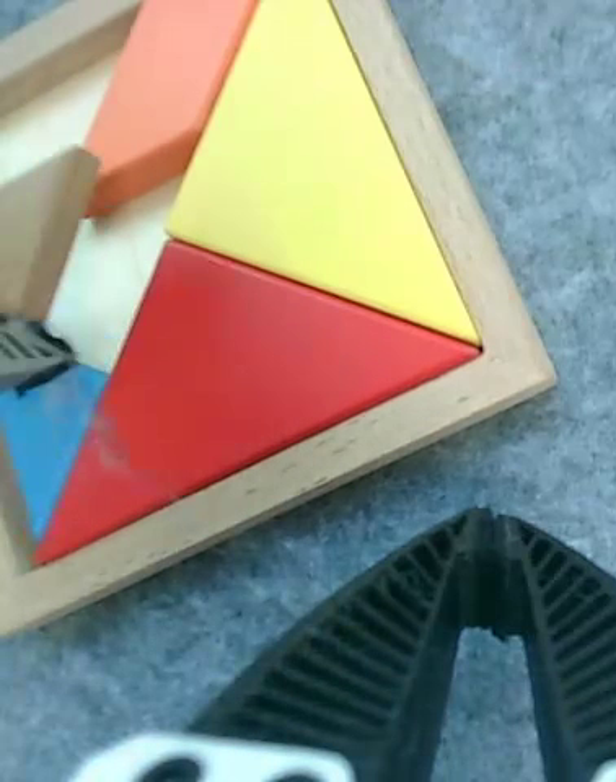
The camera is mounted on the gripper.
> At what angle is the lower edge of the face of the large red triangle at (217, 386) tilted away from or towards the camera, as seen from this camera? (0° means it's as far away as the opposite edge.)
towards by 8 deg
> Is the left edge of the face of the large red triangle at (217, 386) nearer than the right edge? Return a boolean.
false
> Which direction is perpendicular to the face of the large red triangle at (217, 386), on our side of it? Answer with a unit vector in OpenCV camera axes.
[-0.44, -0.12, -0.89]
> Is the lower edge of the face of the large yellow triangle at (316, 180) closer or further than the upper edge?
closer
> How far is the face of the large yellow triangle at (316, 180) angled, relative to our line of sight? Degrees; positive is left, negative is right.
26
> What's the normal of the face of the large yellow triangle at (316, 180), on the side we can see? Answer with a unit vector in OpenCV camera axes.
[-0.43, -0.13, -0.89]
